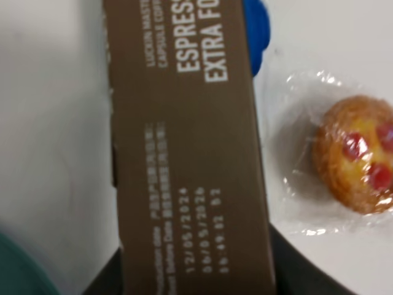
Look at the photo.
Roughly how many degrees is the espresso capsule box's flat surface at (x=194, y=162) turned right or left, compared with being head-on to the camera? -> Left by 1°
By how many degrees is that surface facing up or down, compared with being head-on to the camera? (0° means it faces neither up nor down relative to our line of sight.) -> Up by 2°
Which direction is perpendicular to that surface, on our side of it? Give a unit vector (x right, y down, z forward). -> x=0.00, y=-0.07, z=-1.00
